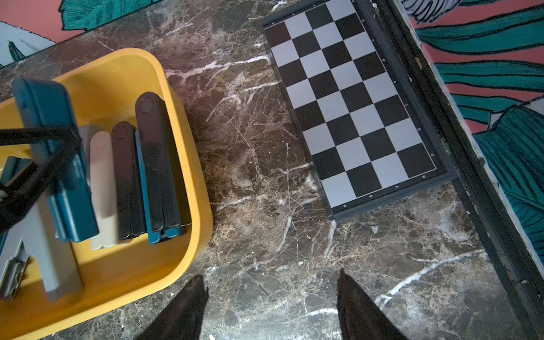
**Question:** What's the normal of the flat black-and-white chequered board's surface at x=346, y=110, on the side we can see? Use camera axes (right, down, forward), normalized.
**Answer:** (-0.10, -0.20, -0.97)

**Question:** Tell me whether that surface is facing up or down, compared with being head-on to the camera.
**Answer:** Up.

